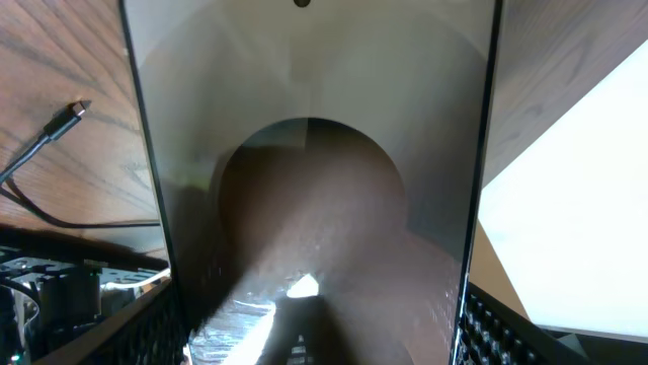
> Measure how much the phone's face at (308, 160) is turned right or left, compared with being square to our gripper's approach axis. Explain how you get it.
Normal (right, down, forward): (-0.10, 0.32, -0.94)
Fingers: (0.01, -0.44, 0.90)
Result: 5° left
